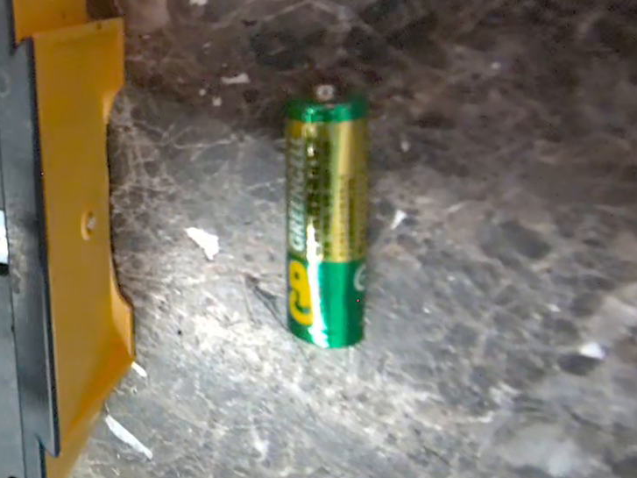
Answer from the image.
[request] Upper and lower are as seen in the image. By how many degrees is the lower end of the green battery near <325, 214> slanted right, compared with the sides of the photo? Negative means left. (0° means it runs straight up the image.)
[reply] 0
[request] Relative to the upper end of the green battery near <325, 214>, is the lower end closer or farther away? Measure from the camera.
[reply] farther away
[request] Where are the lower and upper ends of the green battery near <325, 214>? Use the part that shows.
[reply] <326, 348> and <324, 85>
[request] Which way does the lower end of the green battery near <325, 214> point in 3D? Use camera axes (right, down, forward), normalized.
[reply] (-0.03, 0.93, 0.36)
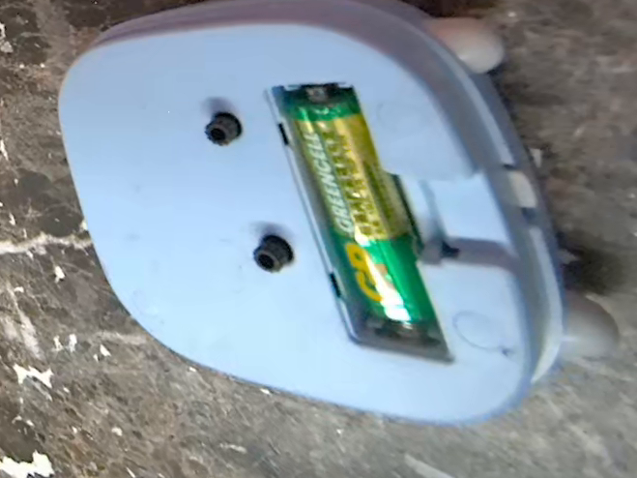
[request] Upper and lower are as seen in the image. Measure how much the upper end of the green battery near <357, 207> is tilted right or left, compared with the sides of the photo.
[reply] left by 20°
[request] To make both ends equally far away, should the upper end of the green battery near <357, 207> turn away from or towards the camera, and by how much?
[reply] turn it away from the camera by 22°
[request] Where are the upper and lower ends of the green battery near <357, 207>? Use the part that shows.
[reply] <312, 84> and <407, 348>
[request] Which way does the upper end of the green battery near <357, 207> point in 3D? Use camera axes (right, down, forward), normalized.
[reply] (-0.17, -0.91, -0.39)
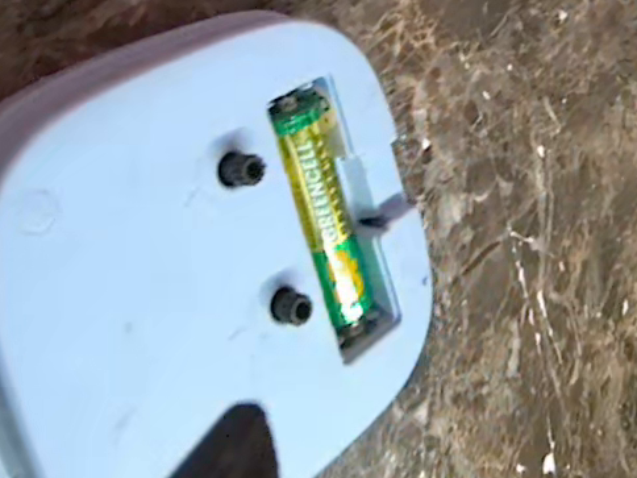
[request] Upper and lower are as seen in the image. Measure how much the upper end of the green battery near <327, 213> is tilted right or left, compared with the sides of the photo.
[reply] left by 15°
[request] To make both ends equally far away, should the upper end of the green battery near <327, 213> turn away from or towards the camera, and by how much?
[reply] turn it away from the camera by 18°
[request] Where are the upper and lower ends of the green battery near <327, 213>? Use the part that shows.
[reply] <293, 89> and <362, 343>
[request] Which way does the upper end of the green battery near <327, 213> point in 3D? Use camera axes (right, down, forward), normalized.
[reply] (-0.30, -0.90, -0.32)
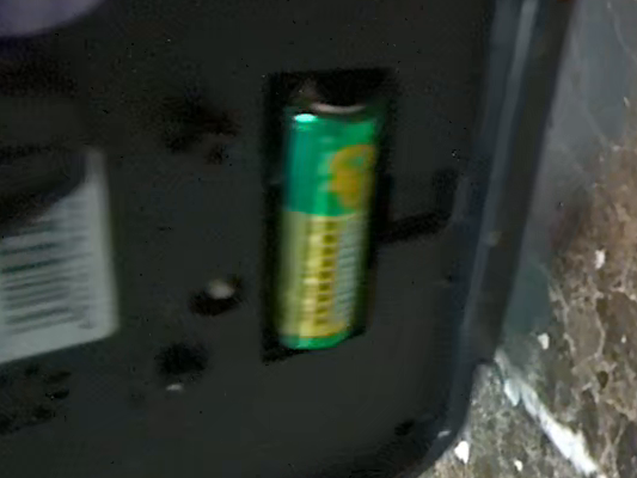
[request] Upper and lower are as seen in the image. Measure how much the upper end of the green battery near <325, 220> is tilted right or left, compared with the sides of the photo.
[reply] right by 6°
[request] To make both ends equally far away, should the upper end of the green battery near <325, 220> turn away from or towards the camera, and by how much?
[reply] turn it away from the camera by 40°
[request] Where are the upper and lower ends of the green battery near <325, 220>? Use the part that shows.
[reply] <339, 91> and <312, 349>
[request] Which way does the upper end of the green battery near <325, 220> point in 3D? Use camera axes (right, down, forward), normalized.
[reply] (0.07, -0.76, -0.65)
